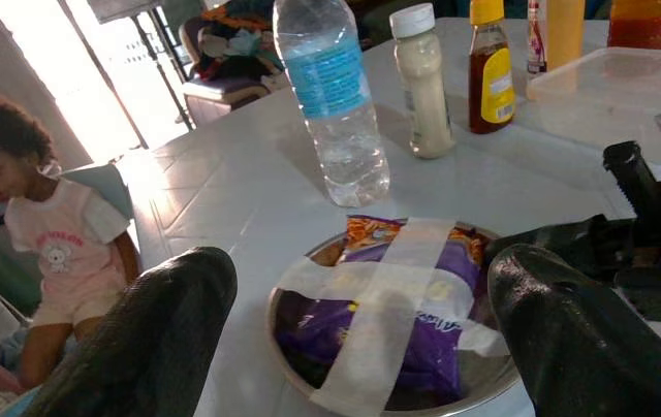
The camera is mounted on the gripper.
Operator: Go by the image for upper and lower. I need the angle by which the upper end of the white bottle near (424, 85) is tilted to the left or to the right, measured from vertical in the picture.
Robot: 10 deg to the left
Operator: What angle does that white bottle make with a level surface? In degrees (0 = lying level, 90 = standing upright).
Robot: 83 deg
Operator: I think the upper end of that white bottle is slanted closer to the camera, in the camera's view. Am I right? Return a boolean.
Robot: True
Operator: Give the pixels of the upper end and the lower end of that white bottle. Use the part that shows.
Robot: (410, 6) and (436, 157)
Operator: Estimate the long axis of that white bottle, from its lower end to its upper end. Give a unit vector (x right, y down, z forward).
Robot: (-0.28, -0.88, -0.39)
